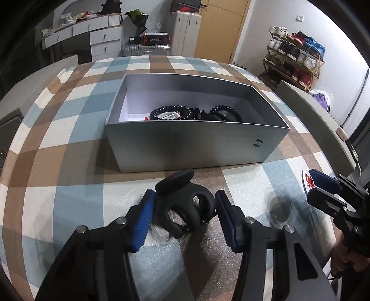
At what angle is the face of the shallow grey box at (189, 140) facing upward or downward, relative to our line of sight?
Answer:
down by 48°
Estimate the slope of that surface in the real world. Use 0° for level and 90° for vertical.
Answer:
89°
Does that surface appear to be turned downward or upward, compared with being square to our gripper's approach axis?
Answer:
down
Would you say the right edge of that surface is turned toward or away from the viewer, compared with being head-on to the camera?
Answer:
away
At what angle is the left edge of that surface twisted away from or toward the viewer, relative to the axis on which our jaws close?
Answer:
toward by 10°
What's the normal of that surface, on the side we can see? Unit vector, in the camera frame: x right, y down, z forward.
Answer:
(0.18, 0.77, -0.61)
